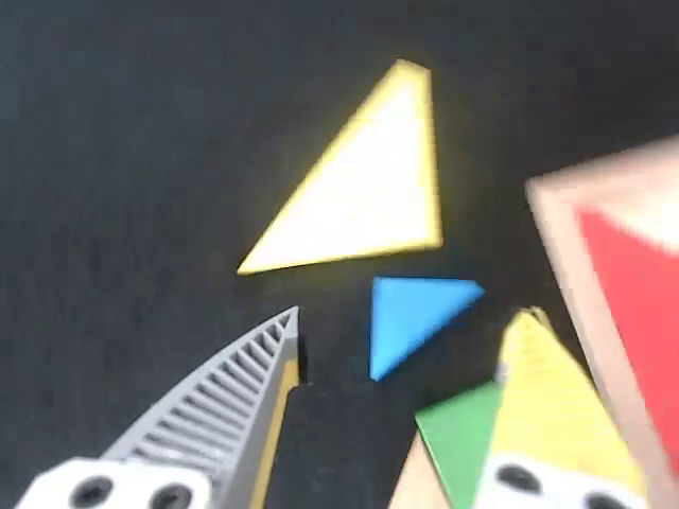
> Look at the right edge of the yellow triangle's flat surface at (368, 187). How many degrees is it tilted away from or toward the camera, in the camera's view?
4° toward the camera.
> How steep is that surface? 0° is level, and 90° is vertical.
0°.
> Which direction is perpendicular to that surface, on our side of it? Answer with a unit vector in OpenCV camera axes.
(-0.13, -0.05, -0.99)
